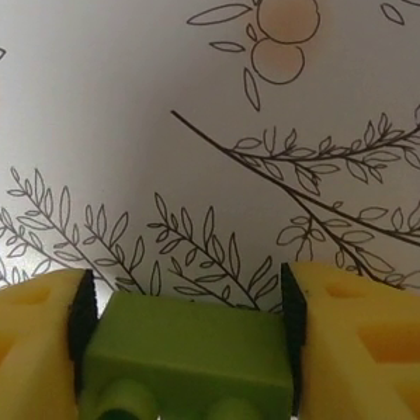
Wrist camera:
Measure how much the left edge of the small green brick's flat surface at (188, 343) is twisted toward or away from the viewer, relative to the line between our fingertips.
5 deg toward
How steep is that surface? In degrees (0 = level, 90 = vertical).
87 deg
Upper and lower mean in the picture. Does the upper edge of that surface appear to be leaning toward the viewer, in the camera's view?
nope
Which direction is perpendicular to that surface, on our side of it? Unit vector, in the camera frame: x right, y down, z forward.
[0.08, -0.91, -0.41]
